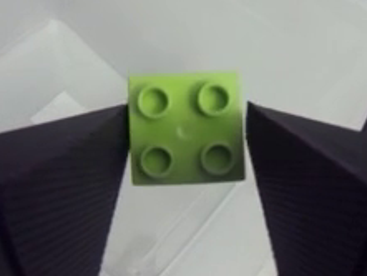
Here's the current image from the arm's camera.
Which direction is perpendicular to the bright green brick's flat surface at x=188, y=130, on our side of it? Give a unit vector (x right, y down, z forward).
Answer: (0.00, 0.14, -0.99)
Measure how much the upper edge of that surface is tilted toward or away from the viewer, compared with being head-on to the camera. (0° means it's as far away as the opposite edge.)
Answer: Toward the viewer by 7°.
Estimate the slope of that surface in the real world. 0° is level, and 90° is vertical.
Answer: 32°.
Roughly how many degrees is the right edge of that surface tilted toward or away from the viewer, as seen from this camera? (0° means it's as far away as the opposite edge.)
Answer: Away from the viewer by 1°.
